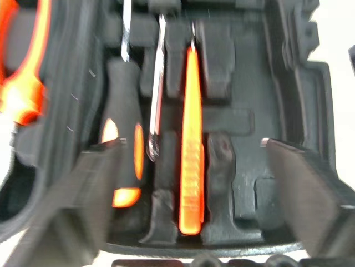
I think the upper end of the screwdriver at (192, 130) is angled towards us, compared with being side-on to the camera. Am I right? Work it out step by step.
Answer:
Ends: upper (192, 23); lower (191, 234)
Axis, lower to upper (right, down, forward): [0.02, -0.95, 0.31]
Result: No
